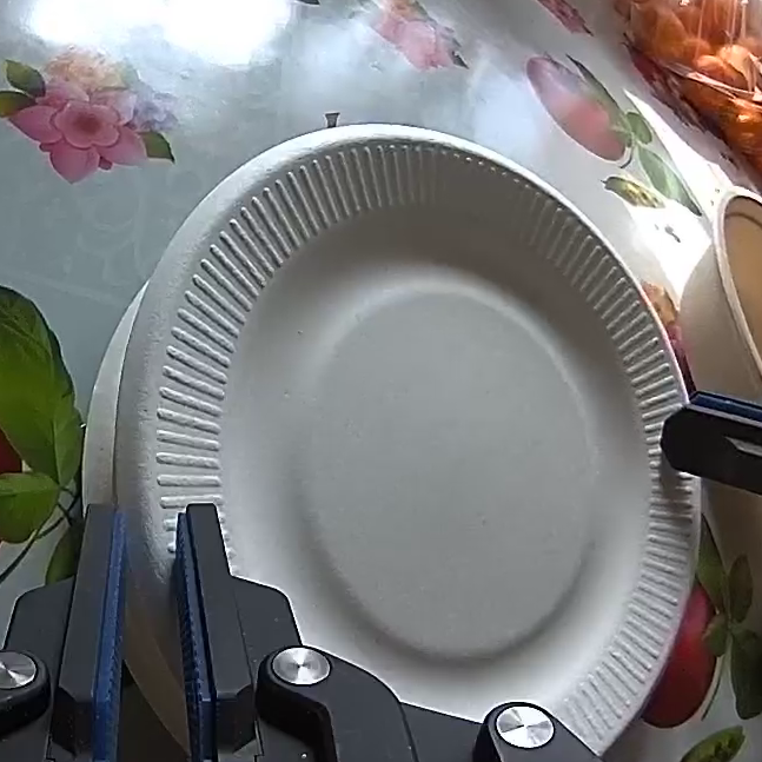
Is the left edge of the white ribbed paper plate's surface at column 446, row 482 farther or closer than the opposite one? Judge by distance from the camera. Closer
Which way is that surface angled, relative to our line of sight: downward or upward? Up
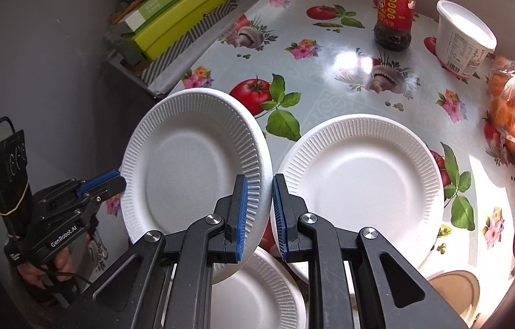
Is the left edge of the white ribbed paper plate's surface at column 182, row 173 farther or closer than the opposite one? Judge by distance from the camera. Farther
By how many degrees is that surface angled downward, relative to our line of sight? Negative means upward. -10
